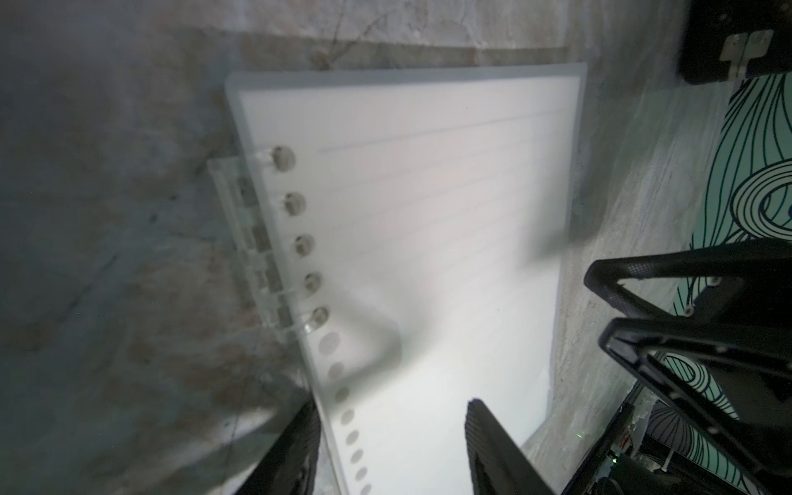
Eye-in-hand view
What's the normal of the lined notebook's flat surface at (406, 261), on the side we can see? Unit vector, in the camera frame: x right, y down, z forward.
[0.53, 0.26, -0.80]

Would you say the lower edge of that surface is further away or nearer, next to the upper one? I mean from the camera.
Further away

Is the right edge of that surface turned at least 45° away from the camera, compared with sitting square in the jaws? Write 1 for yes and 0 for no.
0

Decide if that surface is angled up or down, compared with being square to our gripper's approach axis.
Up

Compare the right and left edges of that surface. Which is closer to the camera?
Left

